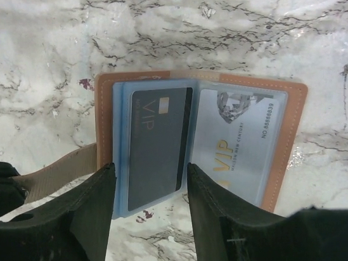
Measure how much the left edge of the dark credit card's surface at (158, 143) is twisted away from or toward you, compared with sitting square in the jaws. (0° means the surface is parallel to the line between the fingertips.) Toward by 42°.
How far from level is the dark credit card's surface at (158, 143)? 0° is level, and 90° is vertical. 58°.
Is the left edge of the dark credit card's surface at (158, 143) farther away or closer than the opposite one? Closer.
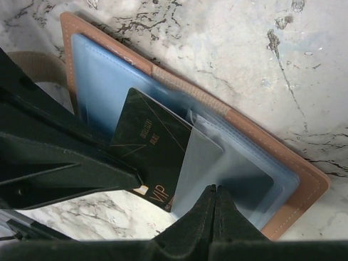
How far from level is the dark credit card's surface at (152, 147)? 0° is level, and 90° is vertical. 11°.
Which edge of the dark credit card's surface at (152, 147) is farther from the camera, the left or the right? Left.
